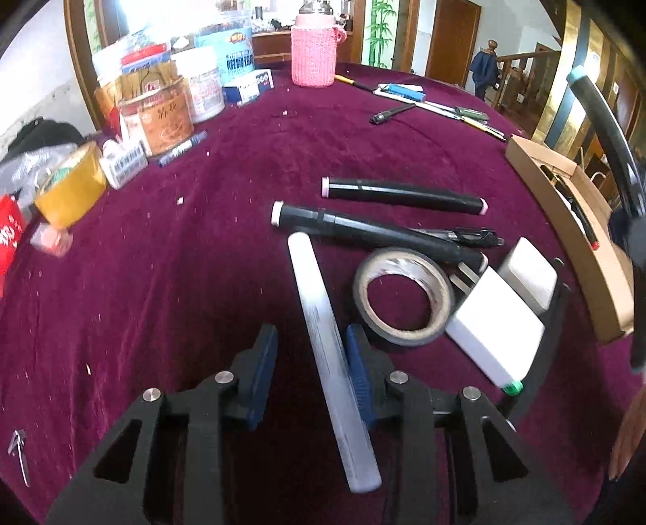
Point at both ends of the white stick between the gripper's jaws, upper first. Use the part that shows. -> (296,232) and (367,492)
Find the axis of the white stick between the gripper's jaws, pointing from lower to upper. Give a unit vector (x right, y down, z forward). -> [-0.24, -0.73, 0.63]
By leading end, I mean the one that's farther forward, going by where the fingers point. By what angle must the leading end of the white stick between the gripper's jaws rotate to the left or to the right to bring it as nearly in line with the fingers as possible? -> Turn it 14° to the right.
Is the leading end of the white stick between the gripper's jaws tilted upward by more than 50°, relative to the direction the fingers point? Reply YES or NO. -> NO
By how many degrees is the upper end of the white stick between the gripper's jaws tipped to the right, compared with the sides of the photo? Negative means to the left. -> -15
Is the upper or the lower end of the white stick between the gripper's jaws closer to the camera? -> The lower end.
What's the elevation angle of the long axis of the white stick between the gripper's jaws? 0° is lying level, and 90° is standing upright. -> 7°.
